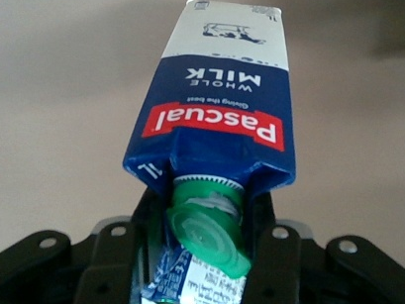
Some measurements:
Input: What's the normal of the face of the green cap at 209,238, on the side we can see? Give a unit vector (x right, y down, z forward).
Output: (-0.42, 0.48, -0.77)
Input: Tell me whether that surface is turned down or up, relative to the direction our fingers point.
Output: down
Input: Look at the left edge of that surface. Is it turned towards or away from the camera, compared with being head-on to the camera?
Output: away
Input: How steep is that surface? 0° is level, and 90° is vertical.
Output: 23°
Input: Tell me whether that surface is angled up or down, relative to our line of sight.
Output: down
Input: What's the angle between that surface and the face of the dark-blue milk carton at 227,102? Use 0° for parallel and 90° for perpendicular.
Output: 77°
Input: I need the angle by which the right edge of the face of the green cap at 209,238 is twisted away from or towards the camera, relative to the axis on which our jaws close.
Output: 21° towards
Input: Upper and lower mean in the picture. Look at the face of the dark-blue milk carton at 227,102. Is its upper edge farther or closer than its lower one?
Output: farther
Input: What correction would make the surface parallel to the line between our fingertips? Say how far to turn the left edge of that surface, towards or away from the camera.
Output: turn it 3° away from the camera
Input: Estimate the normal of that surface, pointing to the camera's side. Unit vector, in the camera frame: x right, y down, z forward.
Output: (-0.01, -0.69, -0.72)
